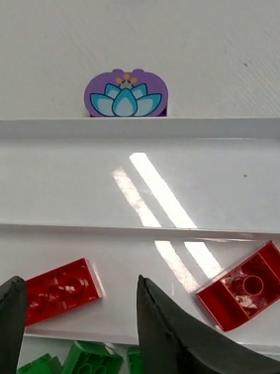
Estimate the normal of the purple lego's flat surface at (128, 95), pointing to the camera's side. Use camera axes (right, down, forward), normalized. [-0.04, -0.26, -0.97]
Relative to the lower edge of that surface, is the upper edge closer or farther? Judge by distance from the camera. Farther.
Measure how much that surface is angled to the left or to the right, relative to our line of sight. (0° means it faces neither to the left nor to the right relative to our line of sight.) 5° to the left.
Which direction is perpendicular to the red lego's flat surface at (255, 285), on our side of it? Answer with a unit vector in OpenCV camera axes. [-0.13, -0.26, -0.96]
